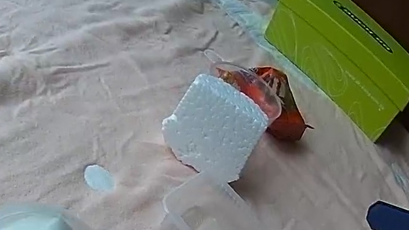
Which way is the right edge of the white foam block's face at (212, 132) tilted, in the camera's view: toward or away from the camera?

toward

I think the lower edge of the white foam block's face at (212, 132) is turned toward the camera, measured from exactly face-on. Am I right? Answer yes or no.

no

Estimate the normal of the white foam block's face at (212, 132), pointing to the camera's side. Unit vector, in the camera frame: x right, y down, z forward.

[-0.31, 0.42, -0.85]

